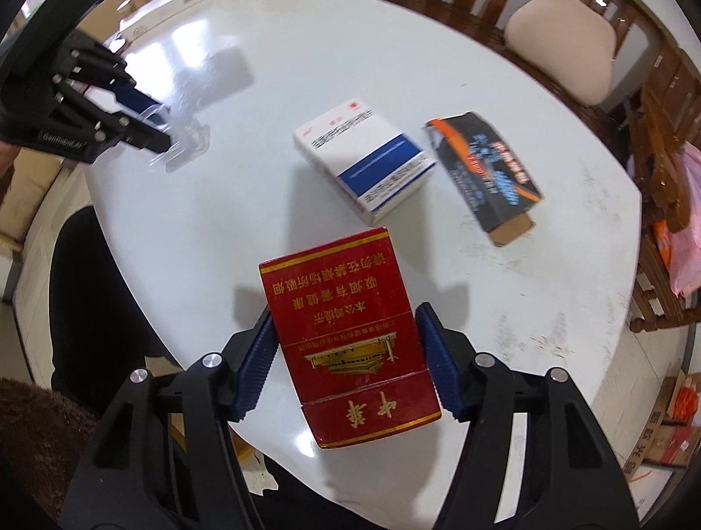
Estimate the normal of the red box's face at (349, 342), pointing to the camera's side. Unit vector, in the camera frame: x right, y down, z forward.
(-0.02, -0.16, -0.99)
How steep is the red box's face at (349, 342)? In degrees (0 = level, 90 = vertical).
4°.
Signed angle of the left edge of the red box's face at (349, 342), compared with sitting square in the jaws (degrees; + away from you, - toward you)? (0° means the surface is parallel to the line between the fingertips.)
1
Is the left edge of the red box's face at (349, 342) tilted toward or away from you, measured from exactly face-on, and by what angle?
2° away from me.
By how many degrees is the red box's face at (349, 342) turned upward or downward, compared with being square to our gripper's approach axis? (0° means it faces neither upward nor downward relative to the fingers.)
29° upward.
